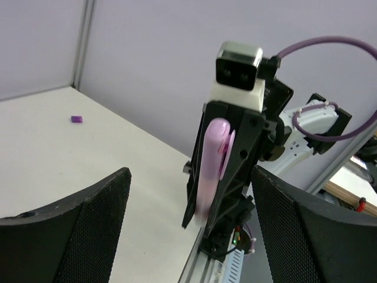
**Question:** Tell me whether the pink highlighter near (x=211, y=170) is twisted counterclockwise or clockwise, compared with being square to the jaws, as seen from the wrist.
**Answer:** clockwise

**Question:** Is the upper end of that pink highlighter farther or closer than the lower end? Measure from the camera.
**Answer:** closer

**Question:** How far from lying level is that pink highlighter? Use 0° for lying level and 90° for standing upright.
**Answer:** 75°

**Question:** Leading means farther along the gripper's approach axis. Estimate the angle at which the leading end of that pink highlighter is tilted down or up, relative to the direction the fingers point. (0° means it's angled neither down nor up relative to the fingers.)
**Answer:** 73° up

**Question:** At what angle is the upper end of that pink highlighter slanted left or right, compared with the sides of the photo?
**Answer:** 14° right

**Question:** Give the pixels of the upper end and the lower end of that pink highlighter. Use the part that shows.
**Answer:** (x=224, y=118) and (x=198, y=224)

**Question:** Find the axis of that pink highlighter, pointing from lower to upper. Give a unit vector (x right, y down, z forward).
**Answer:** [0.13, -0.83, -0.54]

